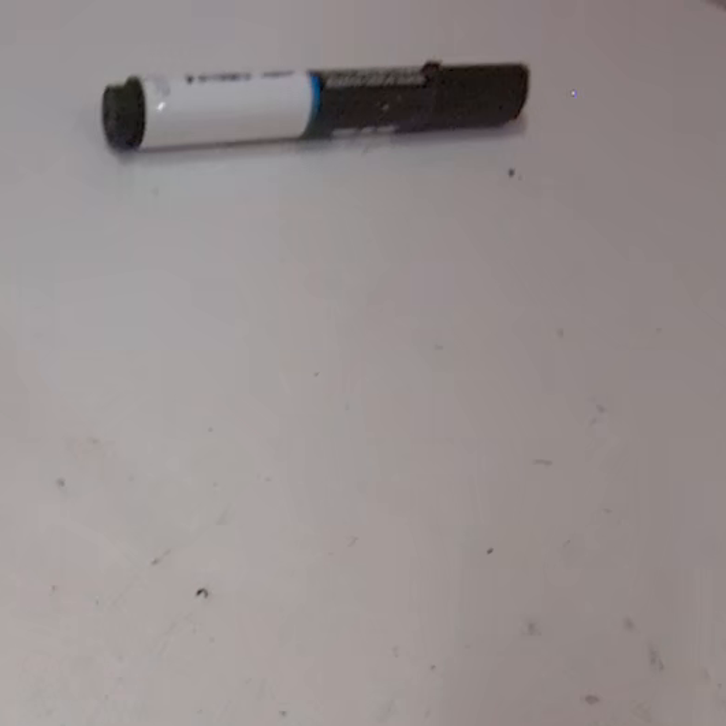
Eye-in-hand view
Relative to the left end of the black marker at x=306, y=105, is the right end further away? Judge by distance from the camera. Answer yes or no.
yes

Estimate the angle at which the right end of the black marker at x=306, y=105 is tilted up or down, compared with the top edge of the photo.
up by 3°

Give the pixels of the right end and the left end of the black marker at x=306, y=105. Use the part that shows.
x=526, y=93 and x=101, y=116

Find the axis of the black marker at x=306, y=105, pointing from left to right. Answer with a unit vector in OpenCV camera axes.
(0.83, -0.05, 0.55)

